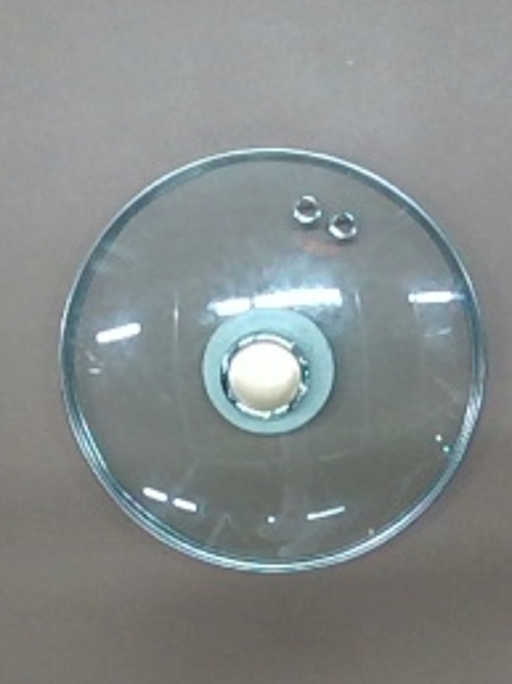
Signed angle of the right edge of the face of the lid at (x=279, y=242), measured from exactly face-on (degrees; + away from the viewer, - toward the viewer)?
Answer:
-2
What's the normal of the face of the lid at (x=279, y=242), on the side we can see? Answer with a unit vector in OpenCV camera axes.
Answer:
[-0.07, 0.09, -0.99]
